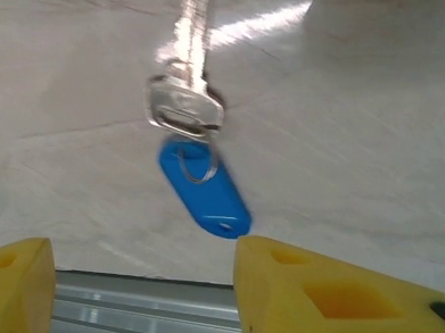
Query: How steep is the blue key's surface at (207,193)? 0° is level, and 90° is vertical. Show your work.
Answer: Normal (right, down, forward): [-0.22, 0.72, -0.66]
Up: [-0.28, 0.70, -0.65]
Result: 3 degrees
